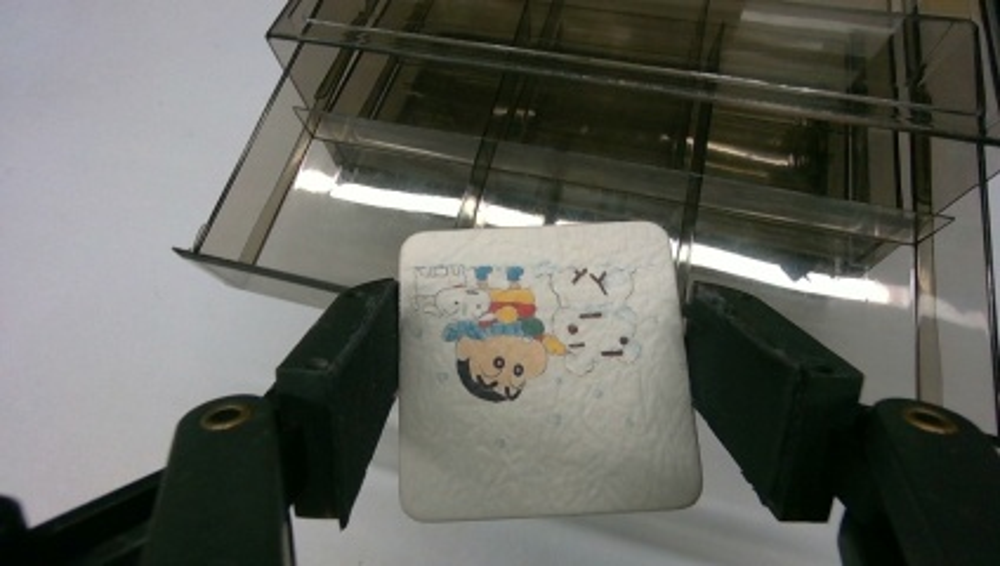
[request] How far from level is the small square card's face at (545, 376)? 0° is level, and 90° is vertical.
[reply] 11°
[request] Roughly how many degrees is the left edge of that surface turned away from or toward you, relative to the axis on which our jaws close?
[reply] 2° away
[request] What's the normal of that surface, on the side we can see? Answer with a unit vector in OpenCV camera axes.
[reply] [-0.02, -0.24, -0.97]
